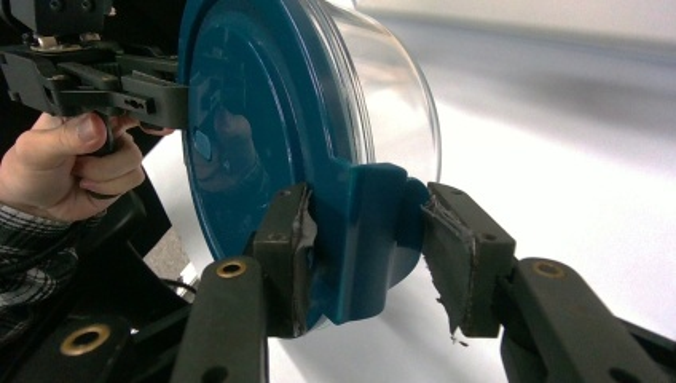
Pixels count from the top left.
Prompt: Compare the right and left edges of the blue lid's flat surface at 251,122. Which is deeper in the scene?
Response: left

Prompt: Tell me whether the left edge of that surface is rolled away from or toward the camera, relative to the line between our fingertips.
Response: away

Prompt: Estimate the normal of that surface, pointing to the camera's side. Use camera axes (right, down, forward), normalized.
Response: x=-0.76, y=0.16, z=-0.63

